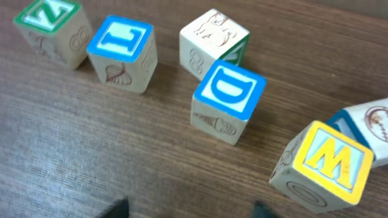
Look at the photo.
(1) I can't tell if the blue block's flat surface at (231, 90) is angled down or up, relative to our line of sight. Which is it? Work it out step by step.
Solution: Normal (right, down, forward): [0.03, -0.49, -0.87]
Result: up
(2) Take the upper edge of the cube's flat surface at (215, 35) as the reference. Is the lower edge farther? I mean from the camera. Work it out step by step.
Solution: Normal (right, down, forward): [0.02, -0.50, -0.87]
Result: no
